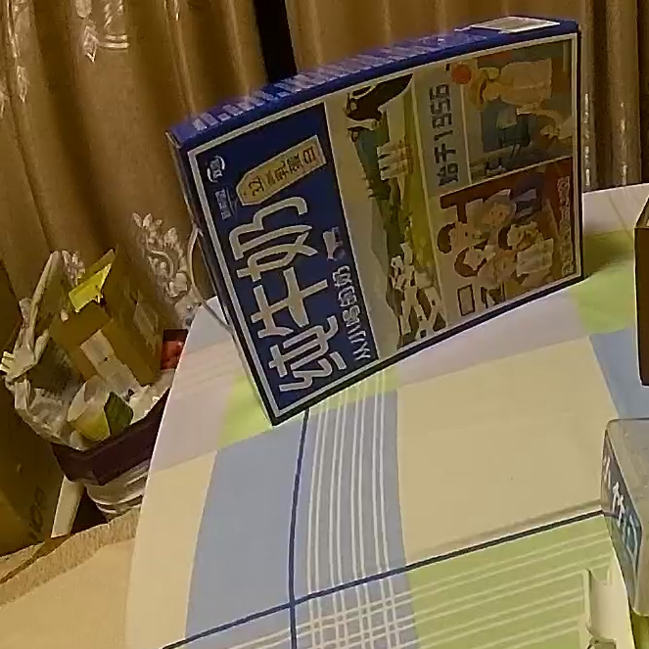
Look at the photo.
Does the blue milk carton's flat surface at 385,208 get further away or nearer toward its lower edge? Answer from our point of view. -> further away
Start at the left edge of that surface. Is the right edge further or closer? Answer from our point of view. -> further
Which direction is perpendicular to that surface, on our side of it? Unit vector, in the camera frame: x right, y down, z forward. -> [0.30, 0.38, -0.88]
